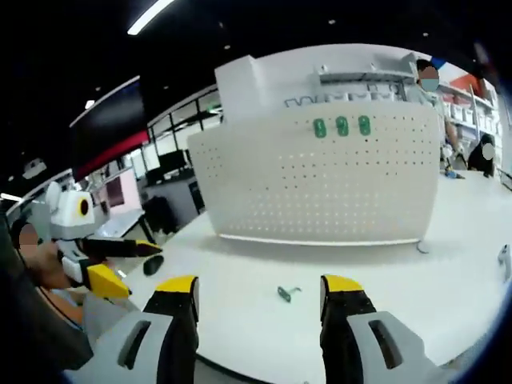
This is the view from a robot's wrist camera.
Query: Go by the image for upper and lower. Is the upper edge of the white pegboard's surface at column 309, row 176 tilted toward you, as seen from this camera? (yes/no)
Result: yes
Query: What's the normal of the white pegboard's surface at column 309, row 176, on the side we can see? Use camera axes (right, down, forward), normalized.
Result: [-0.40, 0.37, -0.84]
